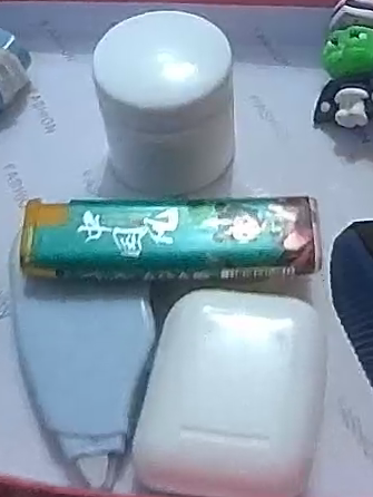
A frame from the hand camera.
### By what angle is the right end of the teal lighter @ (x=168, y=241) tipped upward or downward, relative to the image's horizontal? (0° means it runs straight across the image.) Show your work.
Ends: right (x=317, y=235); left (x=19, y=240)
Result: 1° up.

